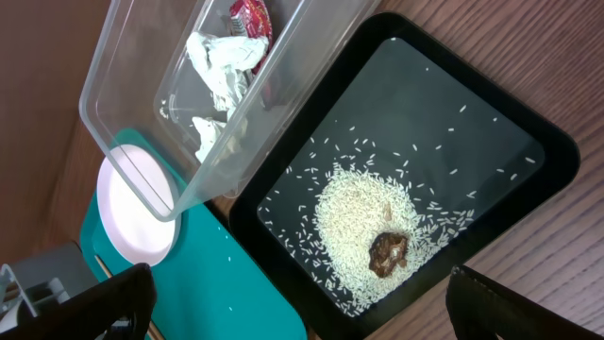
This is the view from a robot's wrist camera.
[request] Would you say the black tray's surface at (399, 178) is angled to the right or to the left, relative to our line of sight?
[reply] left
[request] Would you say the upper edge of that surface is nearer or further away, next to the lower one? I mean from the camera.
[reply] nearer
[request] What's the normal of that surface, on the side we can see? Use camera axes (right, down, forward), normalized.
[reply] [-0.47, 0.13, -0.87]
